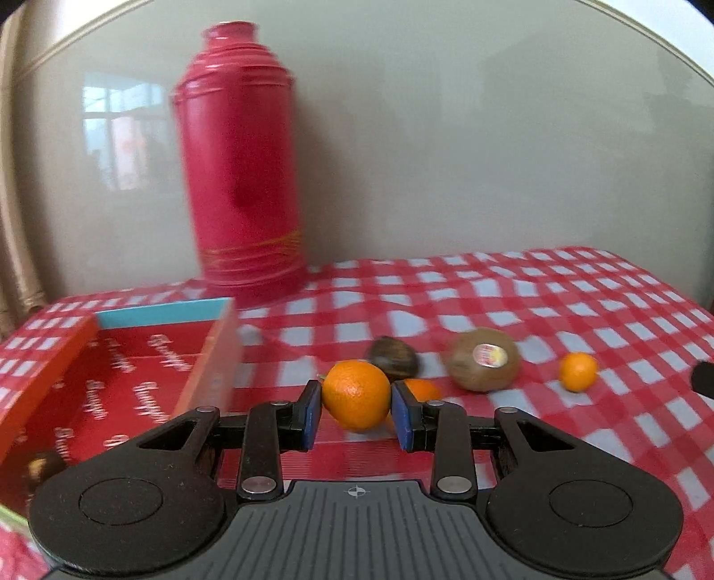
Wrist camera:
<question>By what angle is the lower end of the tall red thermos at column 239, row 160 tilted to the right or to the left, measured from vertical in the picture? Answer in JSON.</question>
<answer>{"direction": "right", "degrees": 5}</answer>
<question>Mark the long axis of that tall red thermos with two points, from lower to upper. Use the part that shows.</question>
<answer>column 258, row 302 and column 233, row 20</answer>
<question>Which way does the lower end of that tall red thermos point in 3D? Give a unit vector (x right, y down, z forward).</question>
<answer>[0.03, 0.90, 0.43]</answer>
